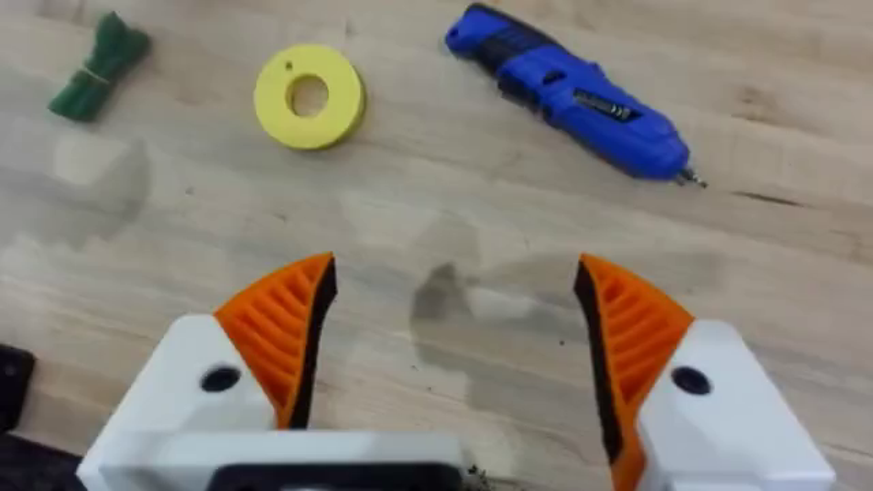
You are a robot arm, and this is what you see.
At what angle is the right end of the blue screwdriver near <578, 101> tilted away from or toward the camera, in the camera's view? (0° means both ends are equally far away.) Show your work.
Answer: Ends: right <702, 189>; left <458, 15>
Axis, left to right (right, down, forward): (0.78, 0.62, -0.12)
Result: 5° toward
